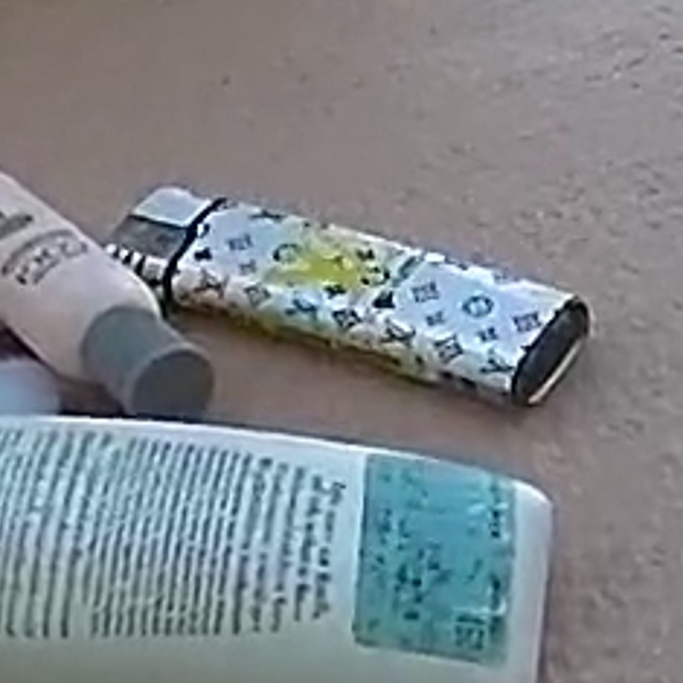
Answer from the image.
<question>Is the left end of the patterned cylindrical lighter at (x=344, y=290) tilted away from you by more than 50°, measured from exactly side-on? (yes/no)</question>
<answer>No</answer>
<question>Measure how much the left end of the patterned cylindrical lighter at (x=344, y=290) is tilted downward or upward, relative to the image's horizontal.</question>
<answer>16° up</answer>
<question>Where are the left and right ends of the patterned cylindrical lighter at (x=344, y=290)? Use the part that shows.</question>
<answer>(x=110, y=229) and (x=576, y=361)</answer>
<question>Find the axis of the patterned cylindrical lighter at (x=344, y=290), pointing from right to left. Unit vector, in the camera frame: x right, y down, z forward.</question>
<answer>(-0.81, -0.24, 0.54)</answer>
